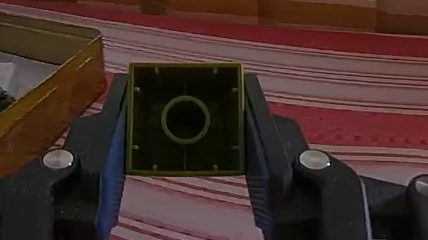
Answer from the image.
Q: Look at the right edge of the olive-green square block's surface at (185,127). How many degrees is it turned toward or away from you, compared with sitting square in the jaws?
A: Toward me by 6°.
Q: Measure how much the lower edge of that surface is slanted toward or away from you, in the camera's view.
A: 0°.
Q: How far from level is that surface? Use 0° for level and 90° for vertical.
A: 53°.
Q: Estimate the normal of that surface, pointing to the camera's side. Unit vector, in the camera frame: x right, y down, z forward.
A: [-0.03, -0.02, -1.00]
